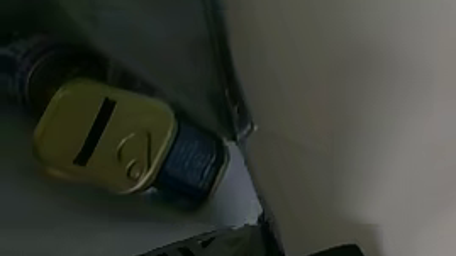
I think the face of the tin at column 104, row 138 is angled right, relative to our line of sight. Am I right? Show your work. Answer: Normal (right, down, forward): x=-0.62, y=-0.40, z=-0.67
Result: Nope
